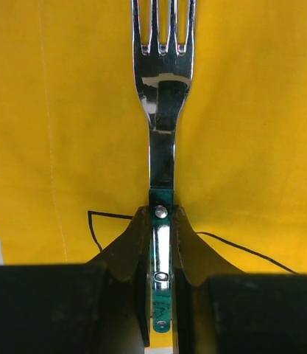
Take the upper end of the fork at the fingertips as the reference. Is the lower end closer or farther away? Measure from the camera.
farther away

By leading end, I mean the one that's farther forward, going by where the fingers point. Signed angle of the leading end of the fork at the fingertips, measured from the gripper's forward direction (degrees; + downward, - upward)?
-67

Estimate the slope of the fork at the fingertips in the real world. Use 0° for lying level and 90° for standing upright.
3 deg

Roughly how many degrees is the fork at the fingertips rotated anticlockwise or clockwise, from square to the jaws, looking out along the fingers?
1 deg clockwise

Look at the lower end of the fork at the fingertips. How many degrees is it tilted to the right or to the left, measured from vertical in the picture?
1 deg to the left

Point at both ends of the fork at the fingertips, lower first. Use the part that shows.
(159, 332) and (164, 0)

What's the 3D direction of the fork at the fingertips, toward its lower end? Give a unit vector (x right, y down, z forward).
x=0.00, y=0.89, z=0.45

